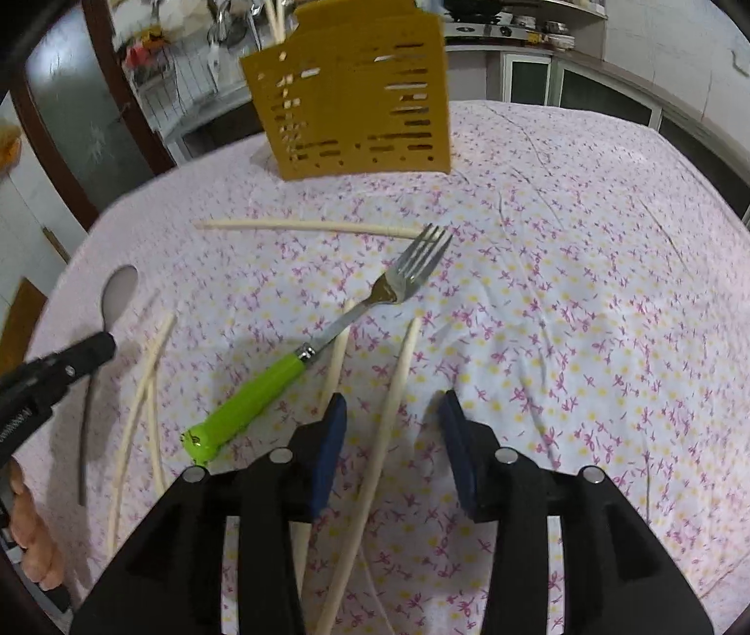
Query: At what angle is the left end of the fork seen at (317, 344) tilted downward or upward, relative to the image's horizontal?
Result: Downward by 40 degrees
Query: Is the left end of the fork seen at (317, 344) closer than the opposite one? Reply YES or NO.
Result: YES
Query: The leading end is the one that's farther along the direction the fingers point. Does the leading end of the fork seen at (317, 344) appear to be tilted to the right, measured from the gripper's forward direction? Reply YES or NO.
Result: YES
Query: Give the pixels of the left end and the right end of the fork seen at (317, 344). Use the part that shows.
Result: (189, 455) and (452, 236)
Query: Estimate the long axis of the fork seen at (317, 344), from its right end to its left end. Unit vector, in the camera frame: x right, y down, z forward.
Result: x=-0.73, y=0.61, z=-0.31
